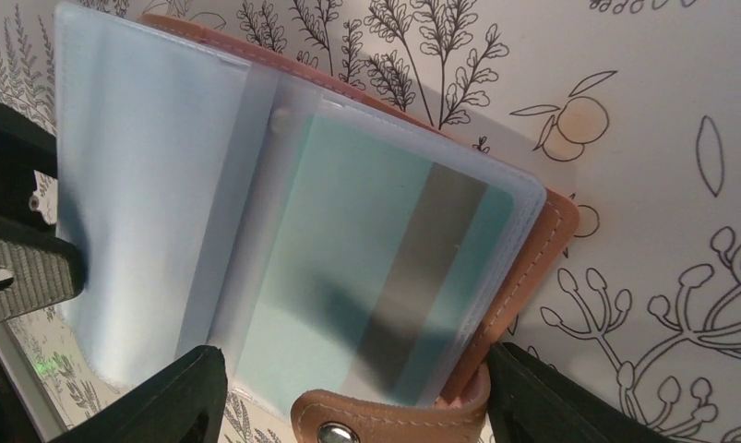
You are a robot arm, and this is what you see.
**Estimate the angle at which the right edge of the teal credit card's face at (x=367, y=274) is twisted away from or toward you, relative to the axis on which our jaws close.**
21° toward me

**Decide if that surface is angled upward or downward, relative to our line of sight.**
downward

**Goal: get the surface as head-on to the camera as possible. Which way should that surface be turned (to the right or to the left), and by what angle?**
turn it 22° to the right

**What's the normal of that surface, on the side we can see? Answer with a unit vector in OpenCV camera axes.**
(-0.35, 0.21, -0.91)

